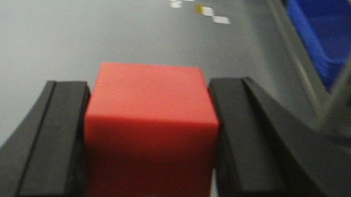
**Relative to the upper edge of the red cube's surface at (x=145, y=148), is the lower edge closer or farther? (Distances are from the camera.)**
farther

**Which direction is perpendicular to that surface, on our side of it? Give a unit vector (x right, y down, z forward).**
(0.06, 0.57, -0.82)

